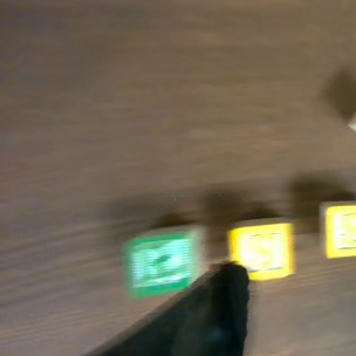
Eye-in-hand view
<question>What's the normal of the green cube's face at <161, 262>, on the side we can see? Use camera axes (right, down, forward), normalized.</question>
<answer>[-0.21, 0.01, -0.98]</answer>
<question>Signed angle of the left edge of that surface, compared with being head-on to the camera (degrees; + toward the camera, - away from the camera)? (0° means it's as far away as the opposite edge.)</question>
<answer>-13</answer>
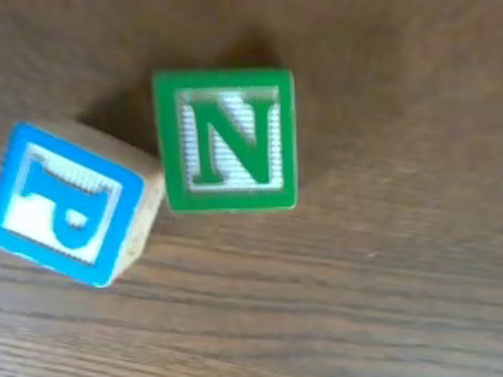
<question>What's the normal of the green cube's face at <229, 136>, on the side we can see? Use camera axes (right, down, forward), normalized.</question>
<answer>[-0.09, 0.12, -0.99]</answer>
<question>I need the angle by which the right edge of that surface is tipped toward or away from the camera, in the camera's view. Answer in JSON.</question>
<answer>{"direction": "toward", "degrees": 7}</answer>
